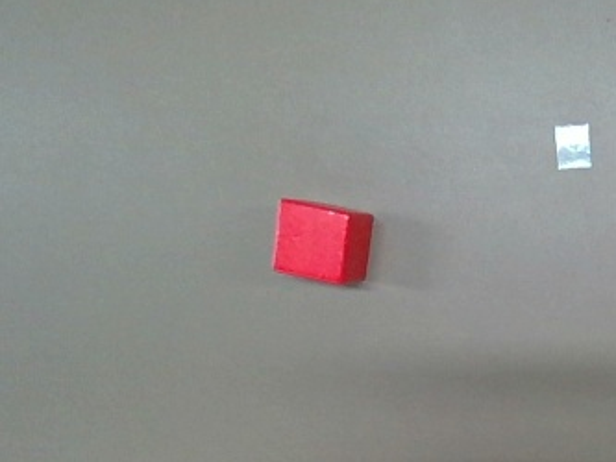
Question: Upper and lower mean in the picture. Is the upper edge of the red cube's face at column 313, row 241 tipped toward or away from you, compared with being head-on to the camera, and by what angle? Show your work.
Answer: Normal (right, down, forward): x=-0.37, y=0.00, z=-0.93
Result: 1 deg toward

